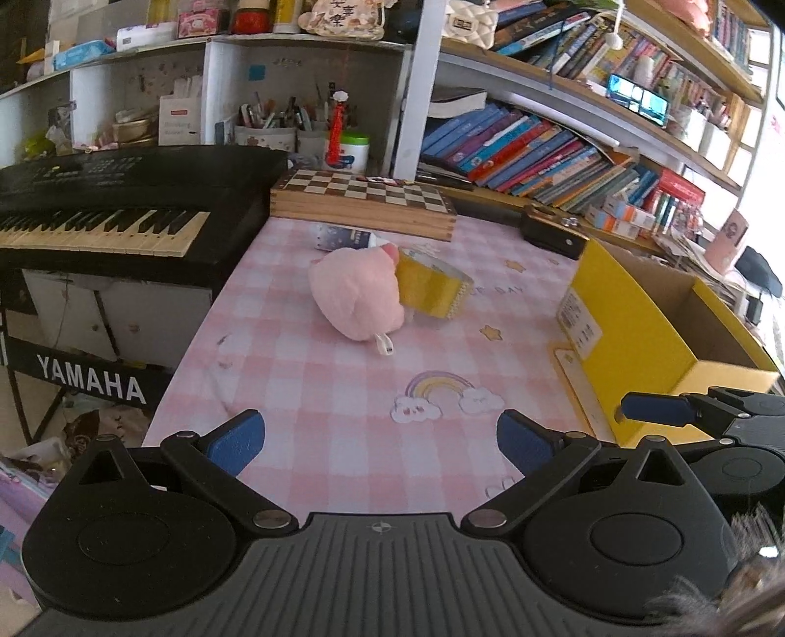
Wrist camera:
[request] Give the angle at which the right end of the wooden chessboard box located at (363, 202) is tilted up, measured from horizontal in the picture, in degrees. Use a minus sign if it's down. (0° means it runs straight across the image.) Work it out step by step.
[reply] Ends: right (455, 220); left (271, 190)
Result: -9
